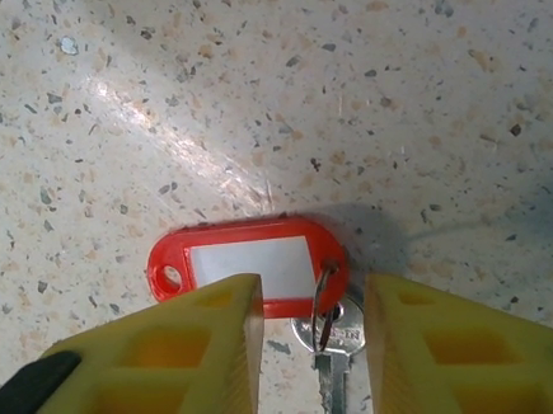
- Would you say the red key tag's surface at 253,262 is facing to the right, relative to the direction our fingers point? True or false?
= False
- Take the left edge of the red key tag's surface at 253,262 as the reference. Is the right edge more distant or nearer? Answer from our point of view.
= Nearer
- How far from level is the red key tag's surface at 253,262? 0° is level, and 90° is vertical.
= 2°
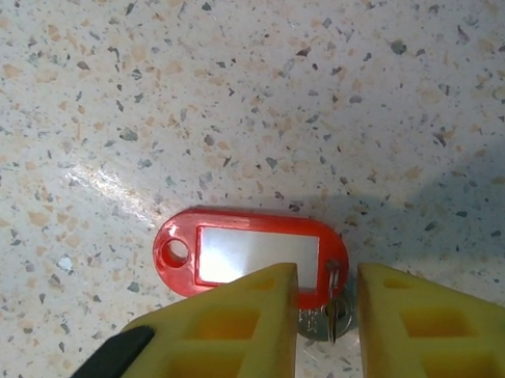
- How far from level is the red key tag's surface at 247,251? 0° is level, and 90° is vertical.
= 1°
